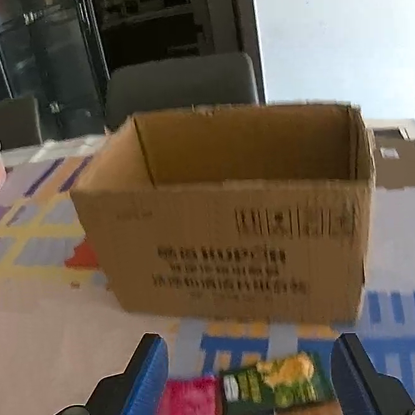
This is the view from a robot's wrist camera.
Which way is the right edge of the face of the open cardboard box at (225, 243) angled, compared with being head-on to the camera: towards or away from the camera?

Towards the camera

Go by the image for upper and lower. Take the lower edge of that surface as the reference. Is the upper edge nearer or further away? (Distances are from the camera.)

Nearer

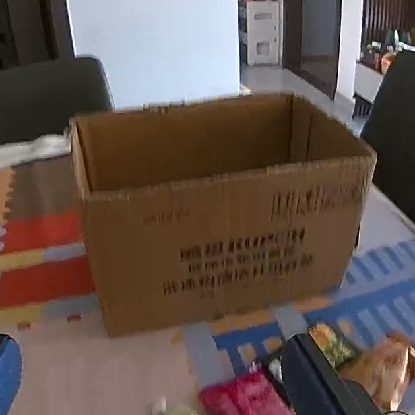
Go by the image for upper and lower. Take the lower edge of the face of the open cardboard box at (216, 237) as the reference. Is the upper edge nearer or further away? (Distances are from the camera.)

Nearer

